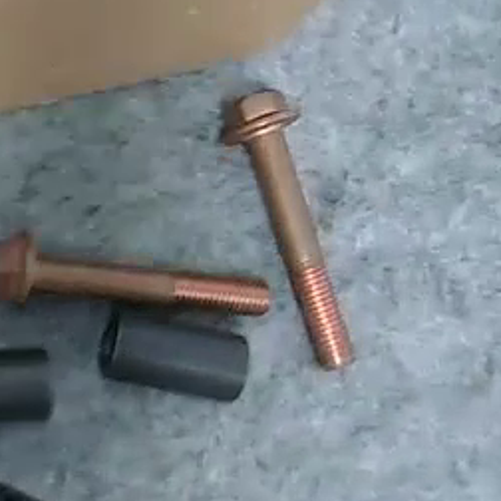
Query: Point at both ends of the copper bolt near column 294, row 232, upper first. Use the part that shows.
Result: column 249, row 95 and column 339, row 367
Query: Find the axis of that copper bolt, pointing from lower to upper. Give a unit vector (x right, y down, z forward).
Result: [-0.32, -0.95, 0.02]
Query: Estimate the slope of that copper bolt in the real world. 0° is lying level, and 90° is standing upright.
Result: 5°
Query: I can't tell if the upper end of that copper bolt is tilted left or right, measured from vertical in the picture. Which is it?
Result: left
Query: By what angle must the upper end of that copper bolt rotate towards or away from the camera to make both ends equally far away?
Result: turn it towards the camera by 1°
